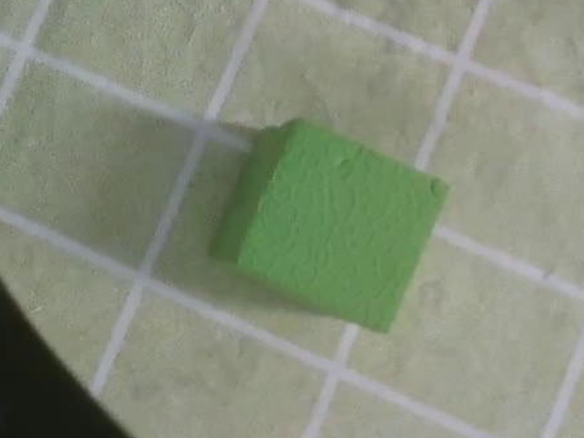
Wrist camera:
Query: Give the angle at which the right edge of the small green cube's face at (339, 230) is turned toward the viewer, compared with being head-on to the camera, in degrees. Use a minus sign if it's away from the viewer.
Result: -15
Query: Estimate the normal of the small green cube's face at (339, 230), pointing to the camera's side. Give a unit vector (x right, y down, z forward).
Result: [0.23, -0.02, -0.97]
